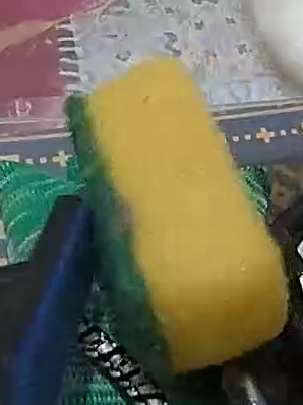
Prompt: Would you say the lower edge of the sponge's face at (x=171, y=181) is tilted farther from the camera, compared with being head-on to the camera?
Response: nope

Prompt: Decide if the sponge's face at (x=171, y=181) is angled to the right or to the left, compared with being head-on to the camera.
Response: left

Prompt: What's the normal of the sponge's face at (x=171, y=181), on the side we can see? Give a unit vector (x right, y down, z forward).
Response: (-0.17, -0.55, -0.82)

